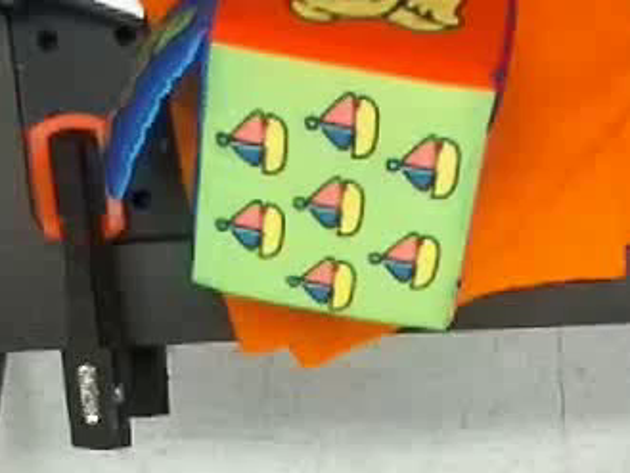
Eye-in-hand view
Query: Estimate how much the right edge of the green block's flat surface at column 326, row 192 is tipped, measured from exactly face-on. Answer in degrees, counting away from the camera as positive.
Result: -10
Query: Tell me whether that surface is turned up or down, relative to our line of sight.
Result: down
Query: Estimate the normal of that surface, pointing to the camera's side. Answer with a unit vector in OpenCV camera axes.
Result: (-0.17, 0.29, -0.94)
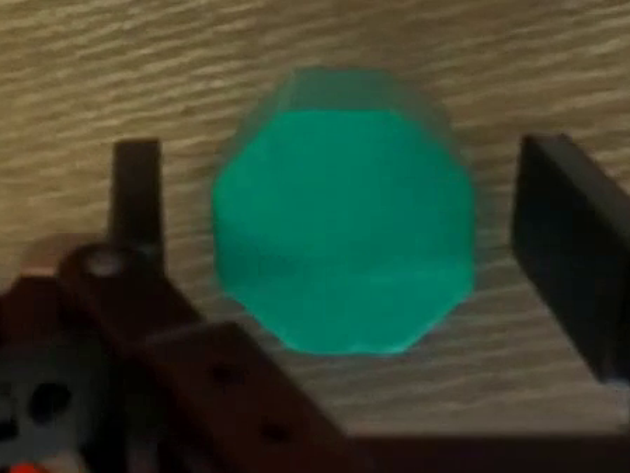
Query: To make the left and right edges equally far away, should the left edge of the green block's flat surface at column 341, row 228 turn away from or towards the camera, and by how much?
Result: turn it 1 degree towards the camera
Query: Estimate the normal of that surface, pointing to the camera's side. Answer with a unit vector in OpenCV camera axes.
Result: (-0.04, 0.37, -0.93)
